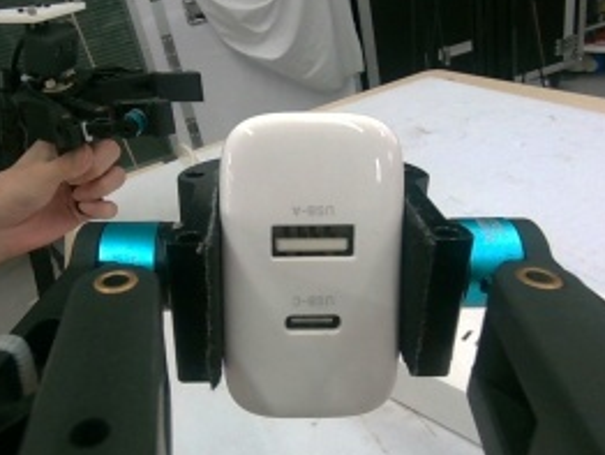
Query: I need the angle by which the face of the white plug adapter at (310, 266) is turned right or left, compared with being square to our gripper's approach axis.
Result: 3° left
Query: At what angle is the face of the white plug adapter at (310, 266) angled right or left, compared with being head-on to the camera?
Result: 4° right
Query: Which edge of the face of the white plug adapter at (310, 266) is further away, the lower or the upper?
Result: lower
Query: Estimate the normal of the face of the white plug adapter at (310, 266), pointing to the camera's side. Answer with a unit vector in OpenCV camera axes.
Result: (0.05, 0.12, -0.99)
